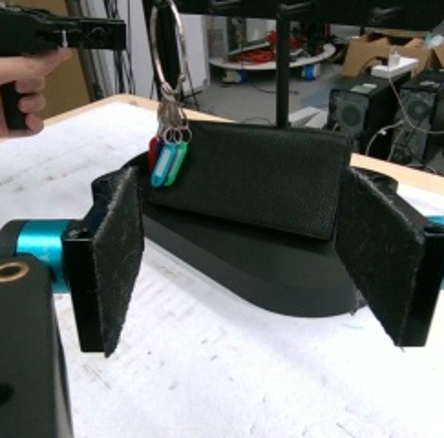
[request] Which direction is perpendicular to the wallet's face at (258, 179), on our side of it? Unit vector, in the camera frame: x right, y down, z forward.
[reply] x=-0.39, y=-0.08, z=-0.92
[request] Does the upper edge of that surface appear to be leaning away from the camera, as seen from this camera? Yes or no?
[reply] Yes
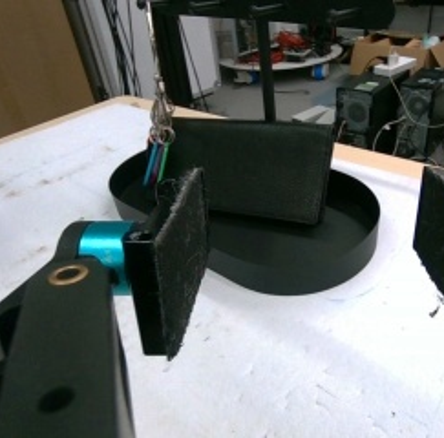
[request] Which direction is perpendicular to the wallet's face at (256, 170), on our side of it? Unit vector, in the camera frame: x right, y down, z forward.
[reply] x=-0.45, y=-0.06, z=-0.89
